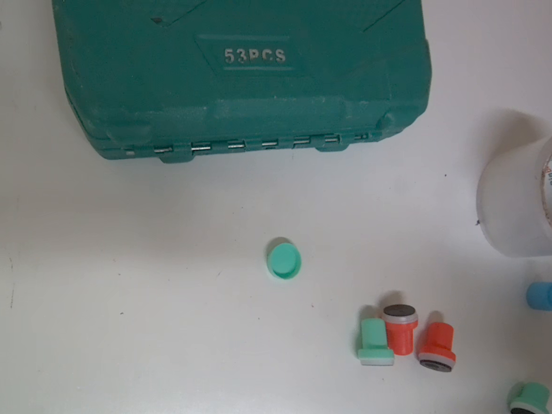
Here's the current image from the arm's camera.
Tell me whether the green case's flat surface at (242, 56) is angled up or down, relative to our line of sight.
up
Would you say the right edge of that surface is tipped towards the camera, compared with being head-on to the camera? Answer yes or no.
no
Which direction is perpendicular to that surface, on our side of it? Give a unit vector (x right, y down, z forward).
(0.37, -0.22, -0.90)
